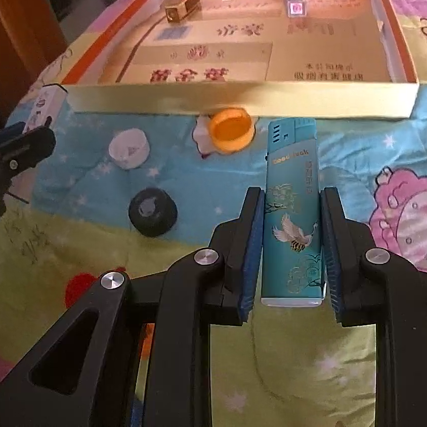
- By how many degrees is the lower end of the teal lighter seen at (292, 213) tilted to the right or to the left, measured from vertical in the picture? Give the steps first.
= Ends: lower (290, 306); upper (294, 118)
Result: 1° left.
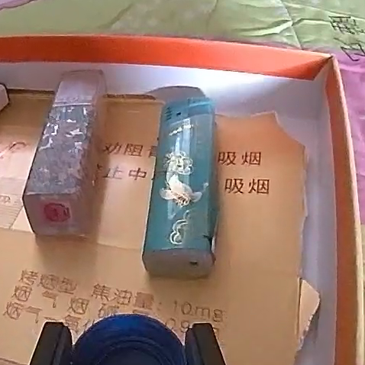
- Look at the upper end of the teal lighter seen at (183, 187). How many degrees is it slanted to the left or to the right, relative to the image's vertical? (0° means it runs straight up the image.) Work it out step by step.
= Ends: upper (191, 96); lower (174, 278)
Result: 5° right.
